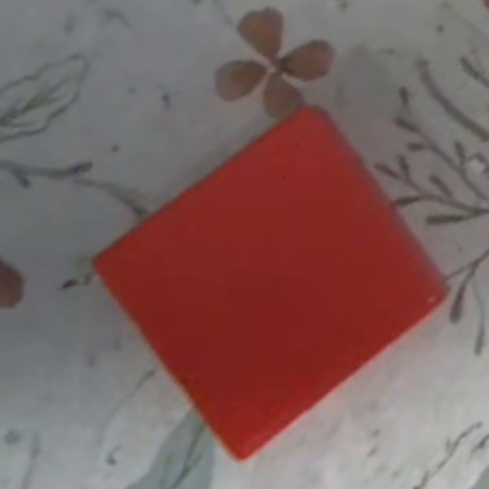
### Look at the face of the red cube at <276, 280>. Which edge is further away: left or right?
The left edge.

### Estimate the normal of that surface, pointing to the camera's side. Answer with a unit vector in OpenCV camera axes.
(-0.17, 0.07, -0.98)

